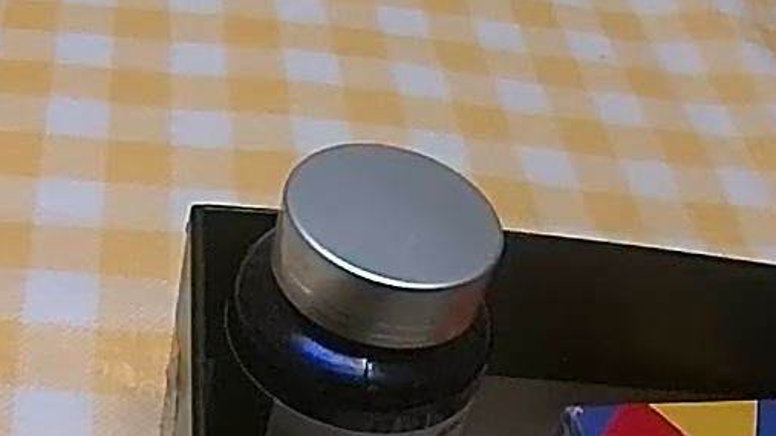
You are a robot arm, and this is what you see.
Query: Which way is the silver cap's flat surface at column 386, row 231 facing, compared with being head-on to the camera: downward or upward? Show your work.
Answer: Normal (right, down, forward): x=0.22, y=-0.71, z=-0.66
Result: Up
